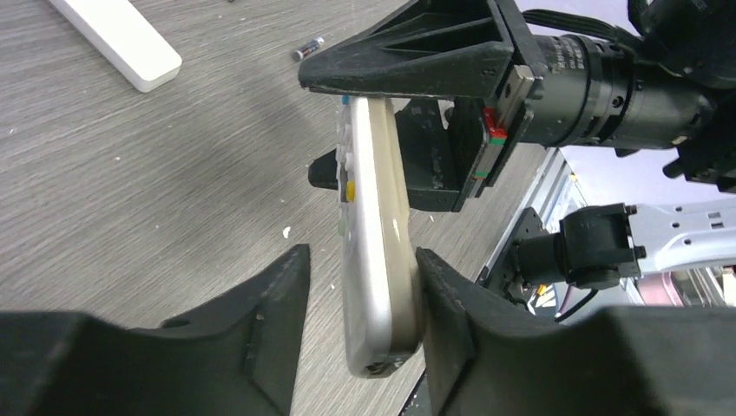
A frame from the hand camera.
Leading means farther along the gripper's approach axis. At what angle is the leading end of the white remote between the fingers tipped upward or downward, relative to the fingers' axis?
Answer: up by 12 degrees
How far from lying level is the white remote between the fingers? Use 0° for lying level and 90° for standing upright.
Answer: 9 degrees
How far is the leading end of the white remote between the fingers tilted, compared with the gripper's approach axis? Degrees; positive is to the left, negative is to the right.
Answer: 4
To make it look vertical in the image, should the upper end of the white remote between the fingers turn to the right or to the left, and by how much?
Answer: turn it right by 5 degrees
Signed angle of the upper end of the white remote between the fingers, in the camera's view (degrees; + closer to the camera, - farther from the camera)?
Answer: -28
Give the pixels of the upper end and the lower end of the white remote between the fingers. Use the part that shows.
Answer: (364, 95) and (387, 376)
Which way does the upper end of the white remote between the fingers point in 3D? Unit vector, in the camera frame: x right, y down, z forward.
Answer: x=-0.06, y=-0.88, z=0.47
